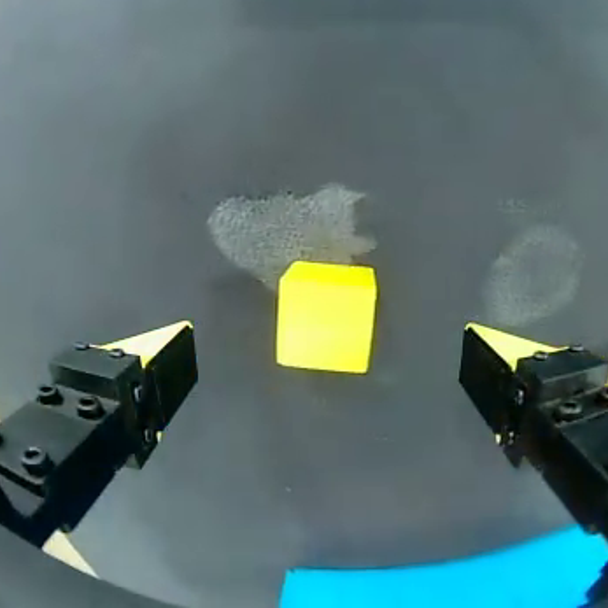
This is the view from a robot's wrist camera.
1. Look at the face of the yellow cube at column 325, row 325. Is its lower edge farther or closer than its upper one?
farther
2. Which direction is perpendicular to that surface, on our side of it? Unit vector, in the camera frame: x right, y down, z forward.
x=-0.11, y=0.28, z=-0.95
